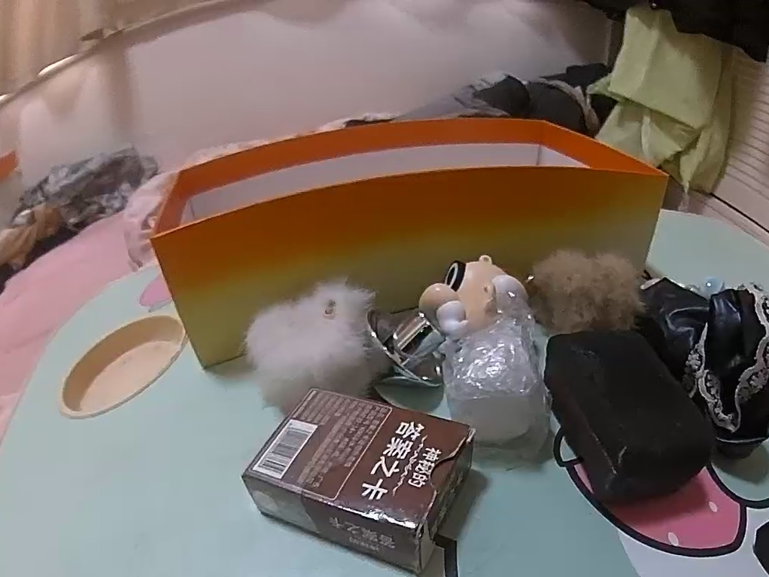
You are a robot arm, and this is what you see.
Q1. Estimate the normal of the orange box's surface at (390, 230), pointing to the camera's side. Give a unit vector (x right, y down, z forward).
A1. x=0.29, y=0.46, z=-0.84

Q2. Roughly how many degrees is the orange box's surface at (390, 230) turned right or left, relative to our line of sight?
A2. Right by 18°.

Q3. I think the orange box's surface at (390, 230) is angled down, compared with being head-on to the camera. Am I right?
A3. Yes.

